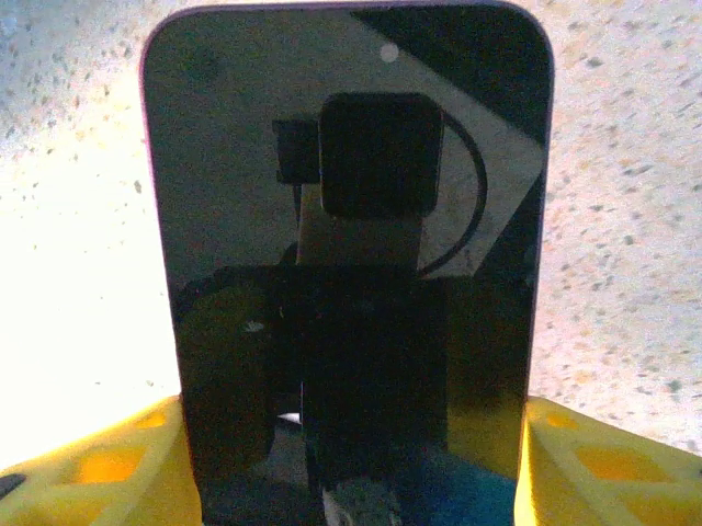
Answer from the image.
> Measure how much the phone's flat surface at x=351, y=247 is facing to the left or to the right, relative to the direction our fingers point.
1 degree left
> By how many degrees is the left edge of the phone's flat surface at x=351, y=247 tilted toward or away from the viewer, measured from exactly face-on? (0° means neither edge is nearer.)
1 degree away
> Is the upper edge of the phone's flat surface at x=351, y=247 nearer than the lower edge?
yes
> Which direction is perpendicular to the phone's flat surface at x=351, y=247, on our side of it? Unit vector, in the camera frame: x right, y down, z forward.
x=-0.02, y=0.24, z=-0.97
